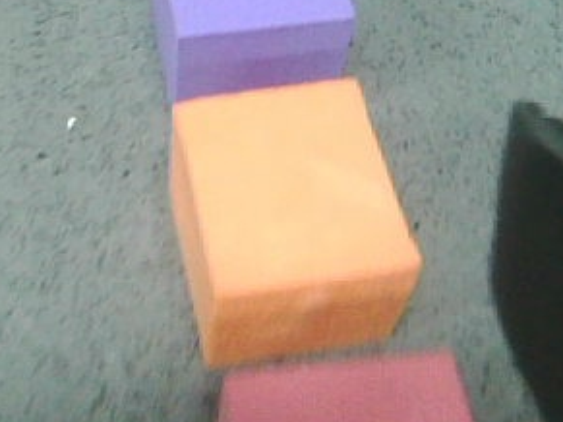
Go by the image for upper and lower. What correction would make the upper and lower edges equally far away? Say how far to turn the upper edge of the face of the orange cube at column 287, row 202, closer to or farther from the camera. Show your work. Normal (right, down, forward): [0.09, -0.46, -0.89]
Result: turn it closer to the camera by 28°
